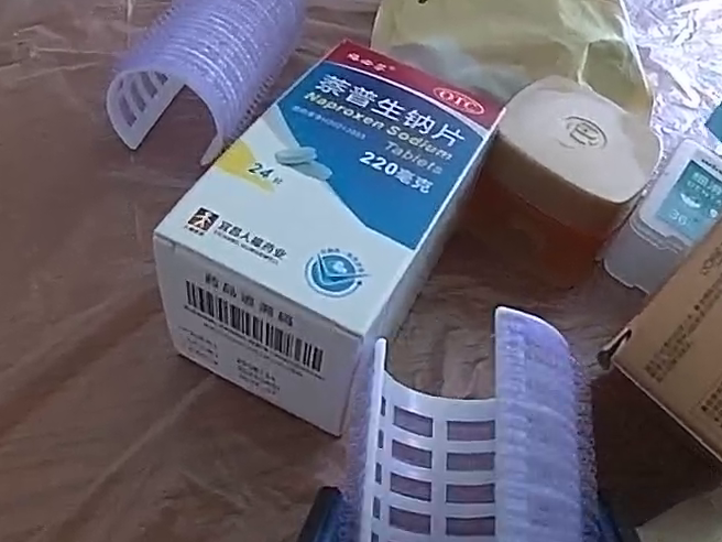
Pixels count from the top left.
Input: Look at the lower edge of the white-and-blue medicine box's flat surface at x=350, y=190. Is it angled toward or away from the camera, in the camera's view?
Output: Toward the camera.
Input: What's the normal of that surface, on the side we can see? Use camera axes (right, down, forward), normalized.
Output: x=0.15, y=-0.62, z=-0.77
